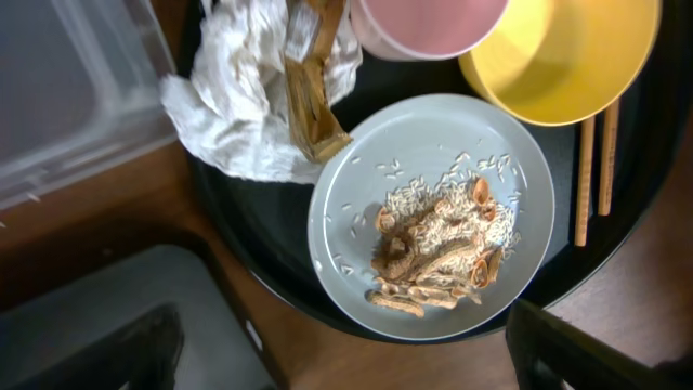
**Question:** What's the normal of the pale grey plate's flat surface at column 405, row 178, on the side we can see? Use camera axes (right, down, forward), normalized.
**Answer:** (0.11, 0.20, -0.97)

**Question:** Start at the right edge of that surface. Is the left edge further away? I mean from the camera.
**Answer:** No.

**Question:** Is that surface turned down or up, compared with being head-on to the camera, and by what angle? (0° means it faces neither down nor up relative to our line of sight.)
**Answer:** 9 degrees down.

